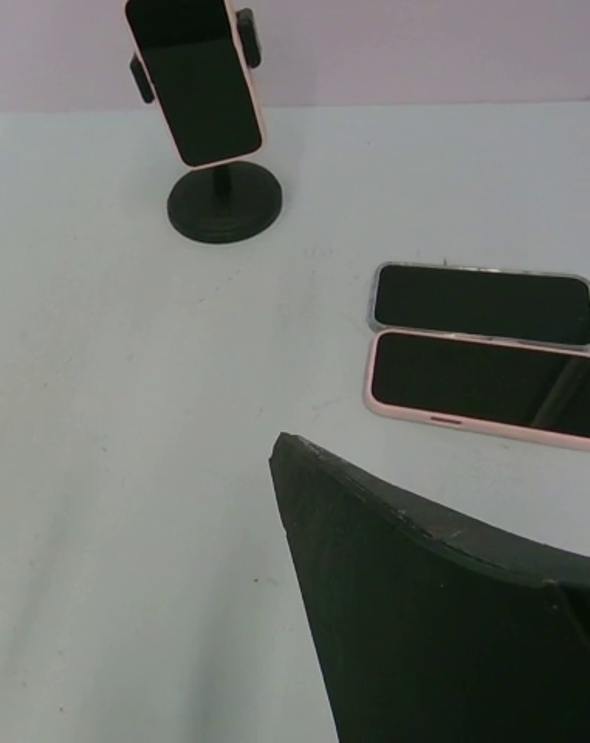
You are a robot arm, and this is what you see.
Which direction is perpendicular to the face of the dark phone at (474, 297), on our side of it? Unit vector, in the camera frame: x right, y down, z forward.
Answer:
x=0.03, y=-0.60, z=-0.80
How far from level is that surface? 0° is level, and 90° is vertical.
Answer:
1°
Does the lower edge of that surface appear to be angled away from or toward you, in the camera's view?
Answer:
toward me
